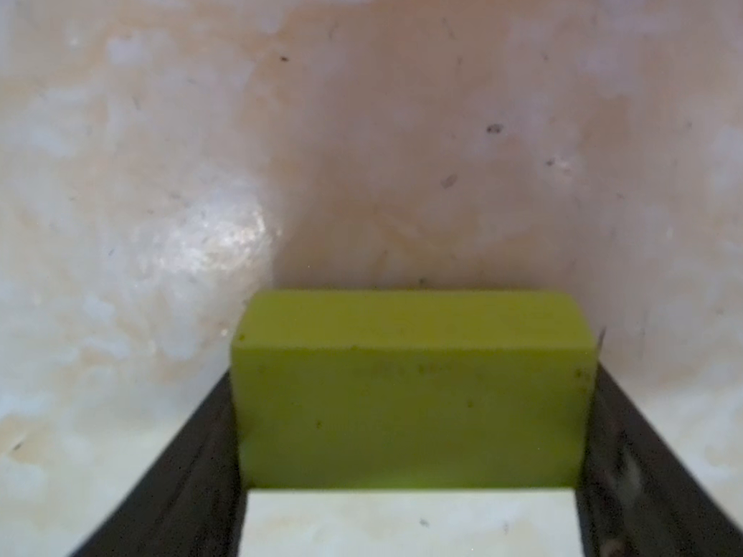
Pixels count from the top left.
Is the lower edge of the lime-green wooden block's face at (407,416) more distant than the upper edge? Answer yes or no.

yes

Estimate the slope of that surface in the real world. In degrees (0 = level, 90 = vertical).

4°

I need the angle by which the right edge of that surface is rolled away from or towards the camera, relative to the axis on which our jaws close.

1° away

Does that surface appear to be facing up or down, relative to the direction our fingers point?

up

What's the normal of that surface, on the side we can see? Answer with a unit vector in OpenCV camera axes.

[-0.04, 0.50, -0.87]

